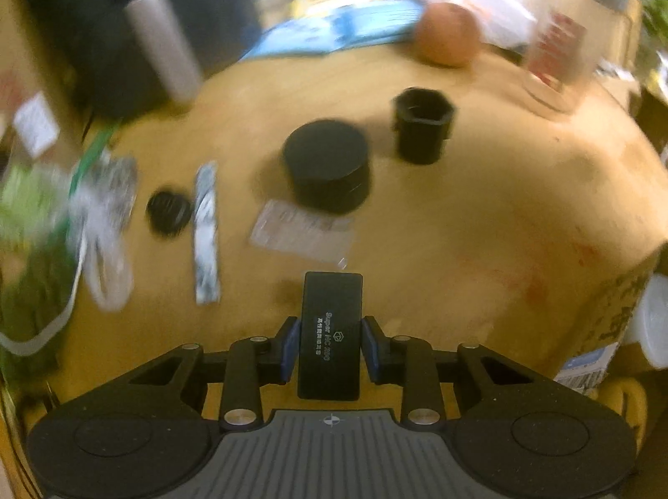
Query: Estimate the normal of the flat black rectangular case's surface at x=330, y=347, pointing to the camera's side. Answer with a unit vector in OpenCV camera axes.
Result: (-0.06, -0.38, -0.92)
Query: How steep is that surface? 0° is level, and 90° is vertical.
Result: 4°
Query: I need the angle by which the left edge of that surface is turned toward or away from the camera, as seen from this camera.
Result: away by 4°
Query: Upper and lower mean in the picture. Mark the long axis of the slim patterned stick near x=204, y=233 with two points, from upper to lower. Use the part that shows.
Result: x=205, y=162 and x=207, y=303
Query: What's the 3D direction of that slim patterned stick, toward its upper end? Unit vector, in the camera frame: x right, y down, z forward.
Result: (-0.22, -0.88, 0.43)
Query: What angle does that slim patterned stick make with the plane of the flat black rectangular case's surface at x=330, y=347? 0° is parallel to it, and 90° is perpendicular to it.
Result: 3°
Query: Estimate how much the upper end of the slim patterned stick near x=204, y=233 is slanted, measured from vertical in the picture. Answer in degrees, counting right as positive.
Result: -1
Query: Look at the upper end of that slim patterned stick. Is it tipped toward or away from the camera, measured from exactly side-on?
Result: away
